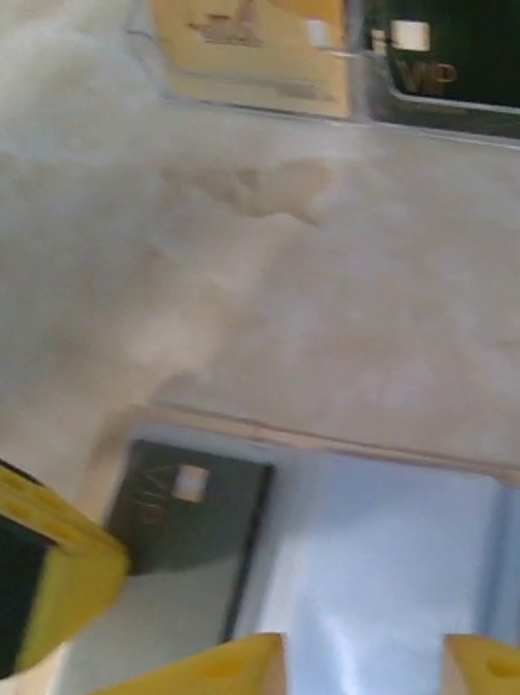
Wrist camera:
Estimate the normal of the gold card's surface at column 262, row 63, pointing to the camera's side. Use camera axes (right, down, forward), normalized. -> (-0.57, 0.59, -0.57)
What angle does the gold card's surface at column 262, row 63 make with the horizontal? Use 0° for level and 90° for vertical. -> 61°
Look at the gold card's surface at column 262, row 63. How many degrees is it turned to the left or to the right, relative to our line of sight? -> 38° left
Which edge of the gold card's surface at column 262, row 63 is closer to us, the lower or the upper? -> upper
